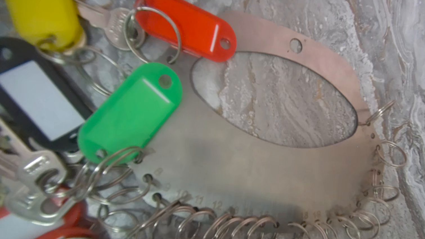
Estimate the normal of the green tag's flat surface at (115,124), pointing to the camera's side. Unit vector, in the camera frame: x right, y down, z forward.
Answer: x=0.19, y=0.12, z=-0.98
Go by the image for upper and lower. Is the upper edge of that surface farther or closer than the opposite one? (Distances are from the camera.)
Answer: Closer
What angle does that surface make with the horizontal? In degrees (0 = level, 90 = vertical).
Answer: 16°
